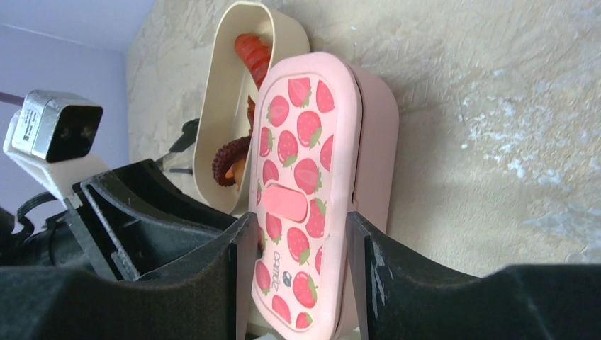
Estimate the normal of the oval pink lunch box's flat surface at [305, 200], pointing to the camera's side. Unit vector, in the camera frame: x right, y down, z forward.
(-0.73, 0.01, -0.68)
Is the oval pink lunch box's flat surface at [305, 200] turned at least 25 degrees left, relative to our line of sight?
Yes
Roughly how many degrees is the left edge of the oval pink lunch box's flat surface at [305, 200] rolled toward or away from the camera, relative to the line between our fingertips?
Away by 46 degrees
